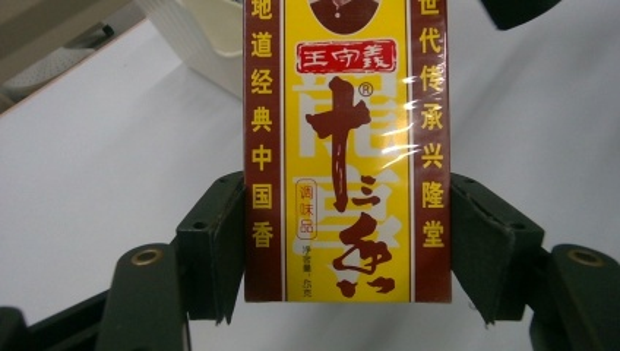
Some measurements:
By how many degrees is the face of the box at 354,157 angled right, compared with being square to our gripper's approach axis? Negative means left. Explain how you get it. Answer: Normal (right, down, forward): x=-0.06, y=-0.02, z=-1.00
Fingers: x=0.00, y=-0.30, z=0.95
Result: -4
